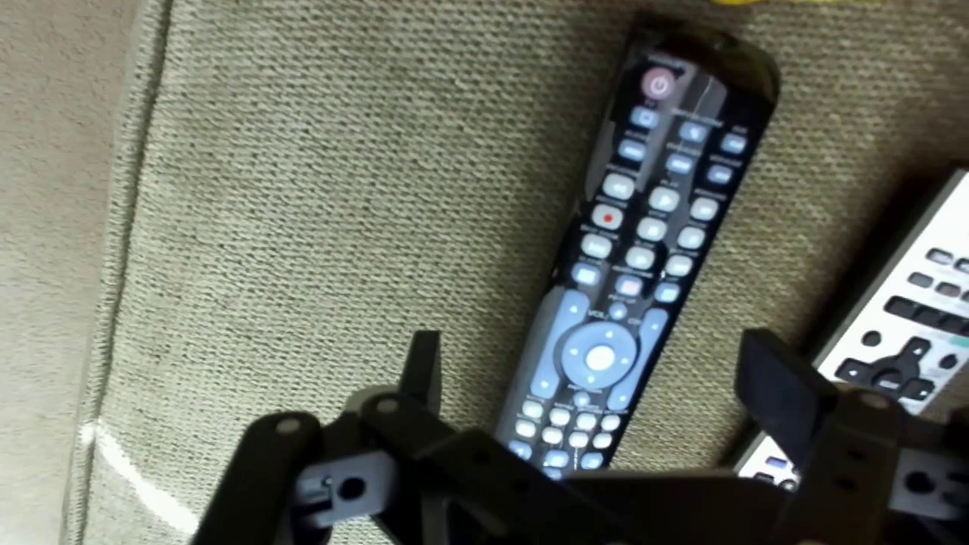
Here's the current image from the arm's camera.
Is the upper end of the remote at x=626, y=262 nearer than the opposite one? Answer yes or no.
yes
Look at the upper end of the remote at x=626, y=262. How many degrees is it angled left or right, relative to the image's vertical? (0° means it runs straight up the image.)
22 degrees right
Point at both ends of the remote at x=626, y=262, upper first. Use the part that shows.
x=720, y=31 and x=541, y=472
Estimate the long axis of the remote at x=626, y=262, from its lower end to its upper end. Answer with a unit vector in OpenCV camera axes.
(0.27, -0.89, -0.37)
